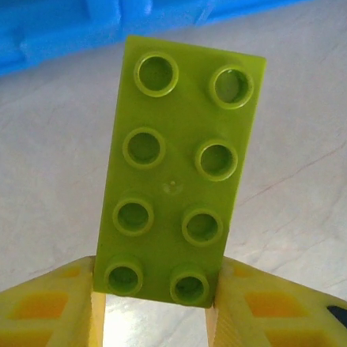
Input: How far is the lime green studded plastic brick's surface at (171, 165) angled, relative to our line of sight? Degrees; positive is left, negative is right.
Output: -4
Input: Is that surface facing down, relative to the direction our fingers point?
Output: no
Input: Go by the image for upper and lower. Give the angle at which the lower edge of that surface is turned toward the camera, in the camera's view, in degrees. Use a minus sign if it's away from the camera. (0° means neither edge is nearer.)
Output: -11
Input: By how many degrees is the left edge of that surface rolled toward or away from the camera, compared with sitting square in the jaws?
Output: 0°
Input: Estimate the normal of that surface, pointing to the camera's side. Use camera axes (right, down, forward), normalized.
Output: (0.07, 0.21, -0.98)
